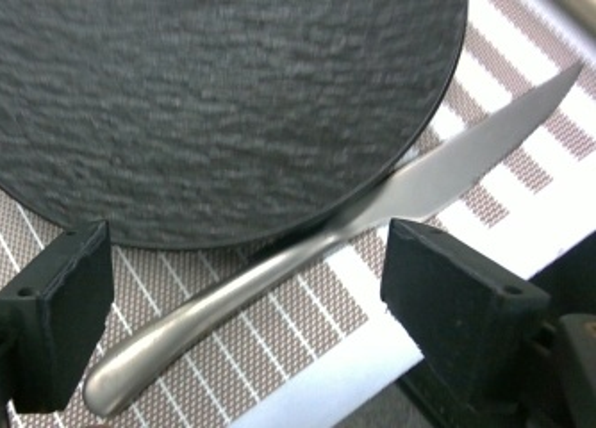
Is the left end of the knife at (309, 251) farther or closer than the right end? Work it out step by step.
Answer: Ends: left (79, 390); right (593, 77)
Axis, right to left (right, down, forward): x=-0.83, y=0.51, z=-0.25
Result: Closer
